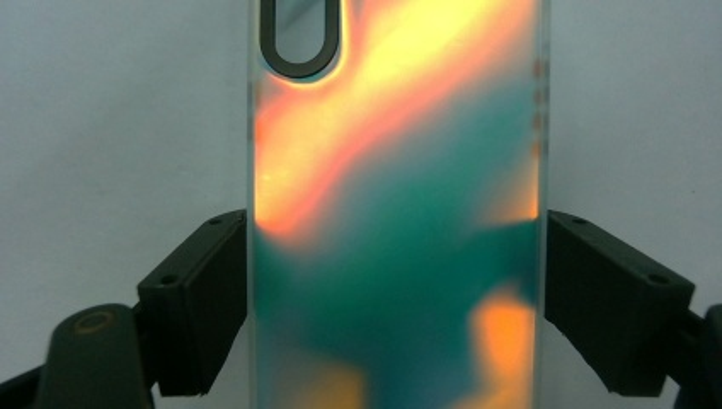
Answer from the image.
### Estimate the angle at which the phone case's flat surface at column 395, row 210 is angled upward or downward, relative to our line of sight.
down by 4 degrees

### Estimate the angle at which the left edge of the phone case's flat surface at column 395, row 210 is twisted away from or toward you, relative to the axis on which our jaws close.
0 degrees

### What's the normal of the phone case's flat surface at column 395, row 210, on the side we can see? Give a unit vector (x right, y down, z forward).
(-0.01, 0.05, -1.00)

